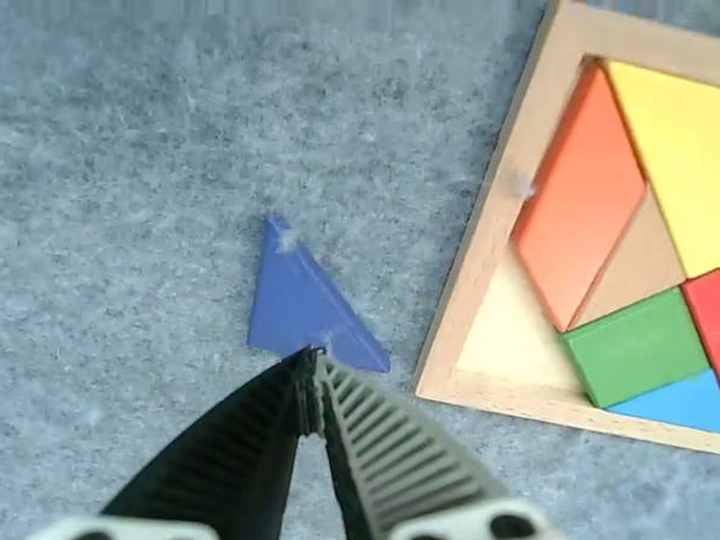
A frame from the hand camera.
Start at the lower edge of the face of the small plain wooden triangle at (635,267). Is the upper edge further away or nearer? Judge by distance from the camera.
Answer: Nearer
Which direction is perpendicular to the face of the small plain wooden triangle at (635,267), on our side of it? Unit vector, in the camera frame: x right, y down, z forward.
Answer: x=-0.02, y=0.46, z=-0.89
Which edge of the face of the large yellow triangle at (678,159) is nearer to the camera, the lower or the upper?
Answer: Upper
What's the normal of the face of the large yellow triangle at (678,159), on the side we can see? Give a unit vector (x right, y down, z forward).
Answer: x=-0.02, y=0.45, z=-0.89
